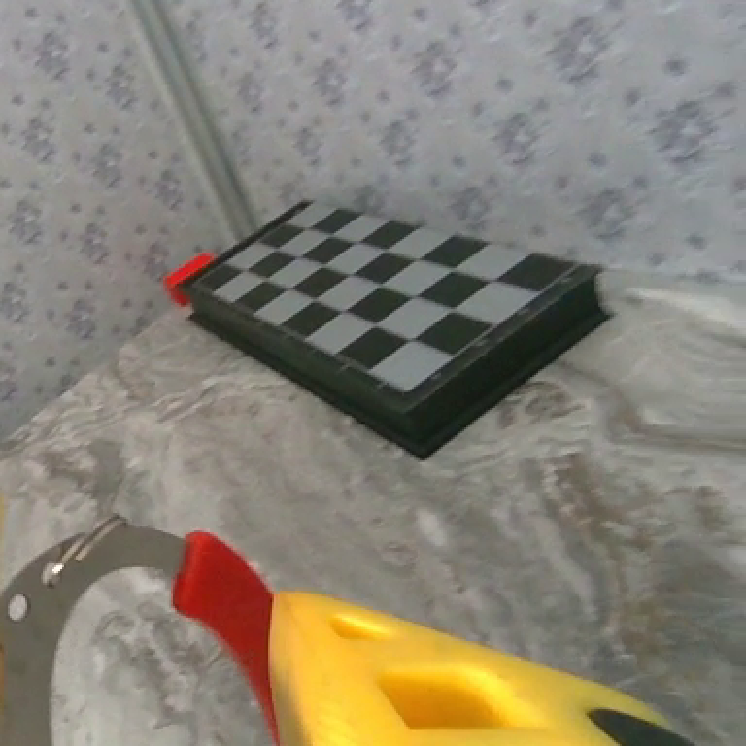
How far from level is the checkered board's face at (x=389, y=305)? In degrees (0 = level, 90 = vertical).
0 deg

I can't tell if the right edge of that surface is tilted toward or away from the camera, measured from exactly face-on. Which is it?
toward

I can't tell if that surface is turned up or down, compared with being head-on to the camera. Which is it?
up

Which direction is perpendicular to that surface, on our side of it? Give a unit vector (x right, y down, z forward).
x=-0.28, y=-0.76, z=-0.58

